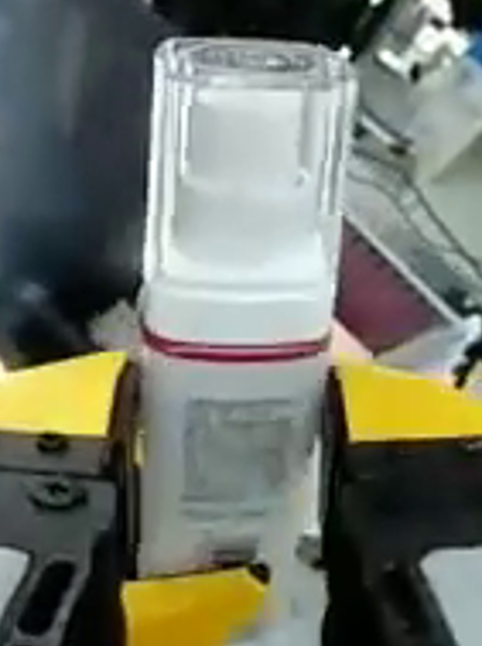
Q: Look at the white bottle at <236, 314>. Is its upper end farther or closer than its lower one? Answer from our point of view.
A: Closer.
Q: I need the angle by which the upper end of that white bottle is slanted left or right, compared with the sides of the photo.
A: 4 deg right.
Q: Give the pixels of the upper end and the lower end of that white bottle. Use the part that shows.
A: <250, 41> and <216, 582>
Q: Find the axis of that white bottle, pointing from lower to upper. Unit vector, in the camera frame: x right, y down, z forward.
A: [0.05, -0.87, -0.49]
